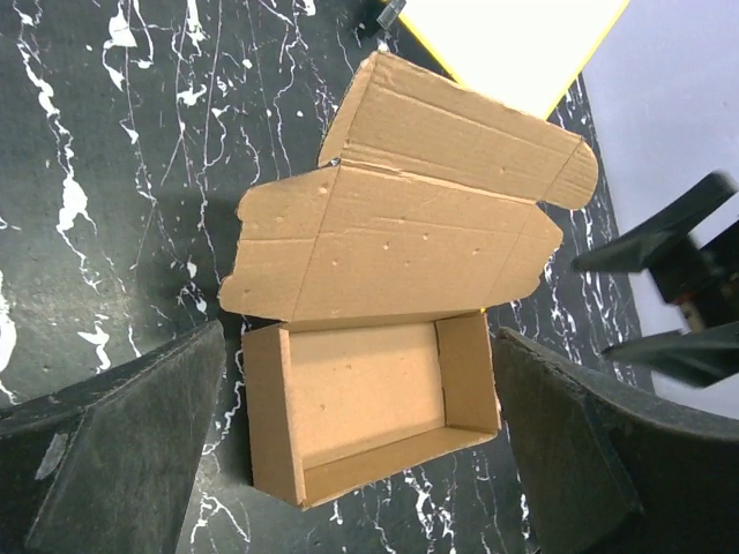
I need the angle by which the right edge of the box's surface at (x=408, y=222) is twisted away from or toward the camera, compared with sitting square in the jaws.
Away by 32°.

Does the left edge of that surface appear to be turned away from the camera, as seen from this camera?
No.

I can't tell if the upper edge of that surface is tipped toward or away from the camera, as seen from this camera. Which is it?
Toward.

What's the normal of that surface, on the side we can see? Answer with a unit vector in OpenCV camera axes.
[0.53, 0.57, -0.63]

